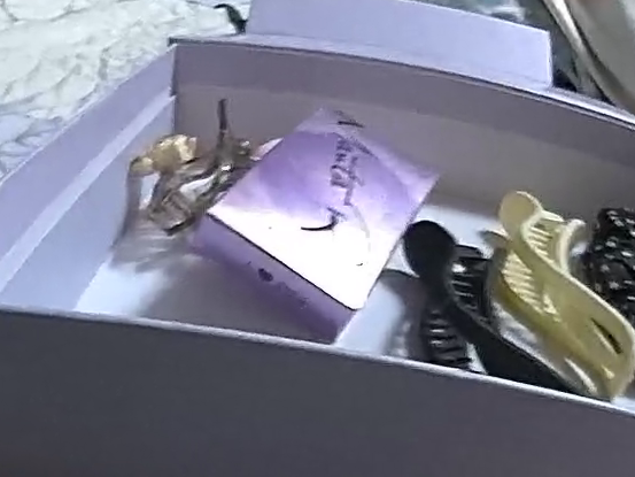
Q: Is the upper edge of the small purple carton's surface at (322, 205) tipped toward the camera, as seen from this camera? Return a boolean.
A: False
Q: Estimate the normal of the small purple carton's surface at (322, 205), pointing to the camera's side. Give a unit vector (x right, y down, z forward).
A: (0.39, -0.65, -0.65)
